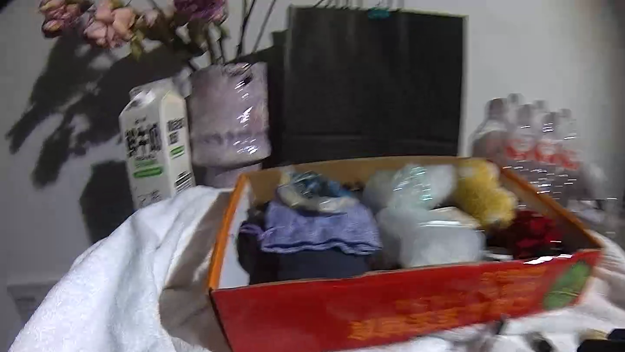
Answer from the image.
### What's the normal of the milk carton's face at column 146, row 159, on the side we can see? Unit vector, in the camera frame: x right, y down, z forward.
(-0.06, 0.23, -0.97)

